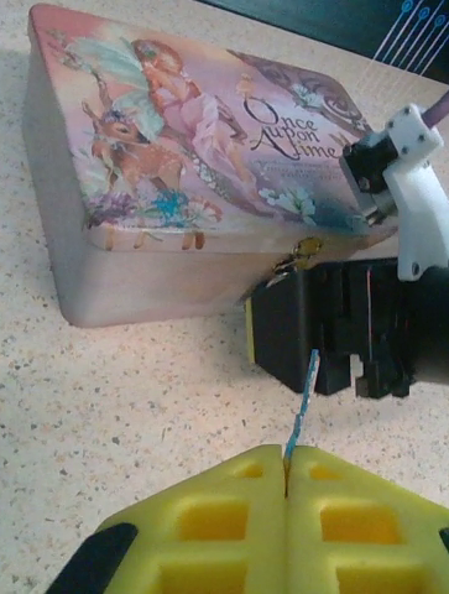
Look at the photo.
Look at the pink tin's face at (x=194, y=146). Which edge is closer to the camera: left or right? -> left
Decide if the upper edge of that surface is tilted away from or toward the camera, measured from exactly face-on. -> away
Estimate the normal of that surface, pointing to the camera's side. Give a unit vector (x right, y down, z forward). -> [0.38, -0.56, -0.74]
